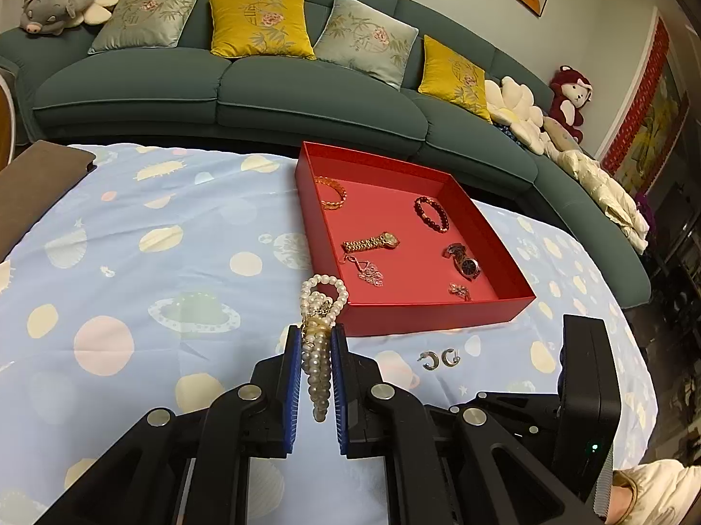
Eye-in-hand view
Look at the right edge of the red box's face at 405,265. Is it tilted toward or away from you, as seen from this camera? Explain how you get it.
Normal (right, down, forward): (0.33, -0.65, -0.69)
Result: away
